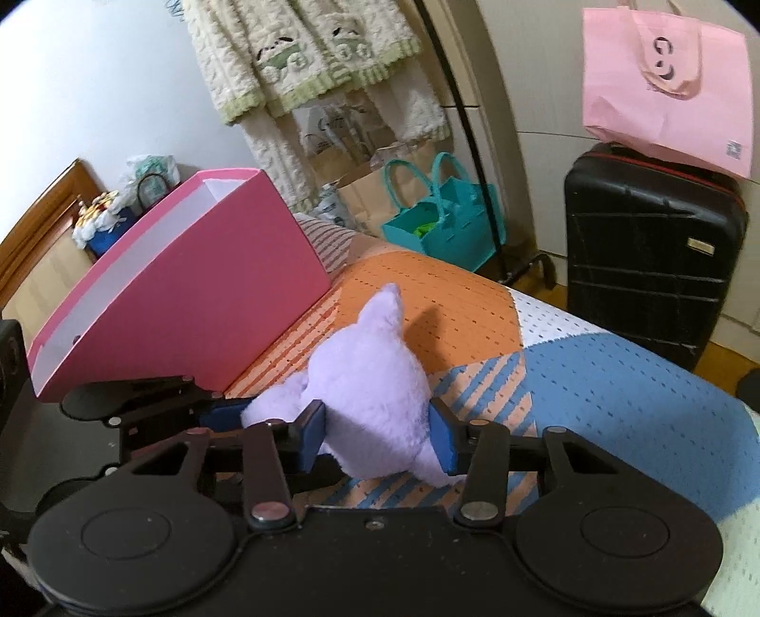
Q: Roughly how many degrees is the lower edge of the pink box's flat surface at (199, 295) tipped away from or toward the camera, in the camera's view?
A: 18° away from the camera
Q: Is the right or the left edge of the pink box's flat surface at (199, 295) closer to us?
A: the left edge
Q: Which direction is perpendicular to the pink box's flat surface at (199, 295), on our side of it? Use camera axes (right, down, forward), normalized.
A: x=0.66, y=0.33, z=-0.68
